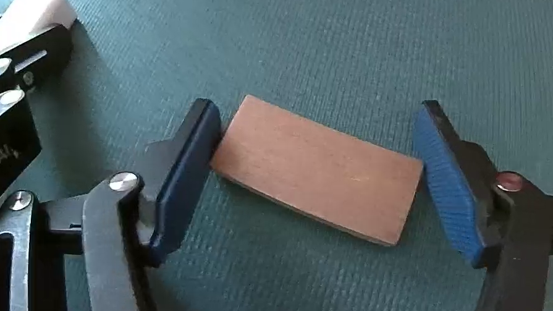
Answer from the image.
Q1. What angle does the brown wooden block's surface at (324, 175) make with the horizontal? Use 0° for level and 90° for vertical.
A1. 2°

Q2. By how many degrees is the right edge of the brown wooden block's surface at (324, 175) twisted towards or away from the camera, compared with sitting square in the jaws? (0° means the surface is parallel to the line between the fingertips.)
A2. 0°

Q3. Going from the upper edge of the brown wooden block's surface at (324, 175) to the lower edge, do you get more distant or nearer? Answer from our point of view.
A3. nearer

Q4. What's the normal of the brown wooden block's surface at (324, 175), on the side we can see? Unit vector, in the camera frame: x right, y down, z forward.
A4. [-0.09, -0.27, -0.96]

